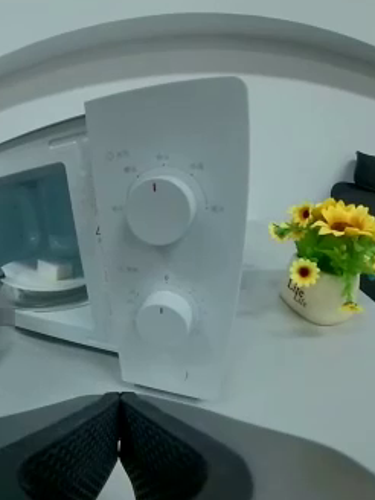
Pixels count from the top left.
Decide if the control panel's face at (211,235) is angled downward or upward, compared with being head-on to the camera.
down
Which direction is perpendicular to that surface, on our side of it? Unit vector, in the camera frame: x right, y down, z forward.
(-0.16, 0.33, -0.93)
